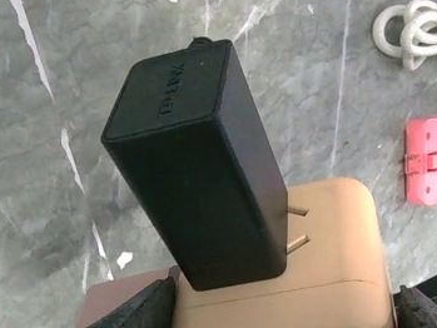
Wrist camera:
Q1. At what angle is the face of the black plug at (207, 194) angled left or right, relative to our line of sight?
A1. Left by 6 degrees.

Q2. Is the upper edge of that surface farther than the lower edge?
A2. No.

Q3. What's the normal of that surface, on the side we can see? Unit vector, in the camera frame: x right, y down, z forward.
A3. (-0.07, 0.57, -0.82)

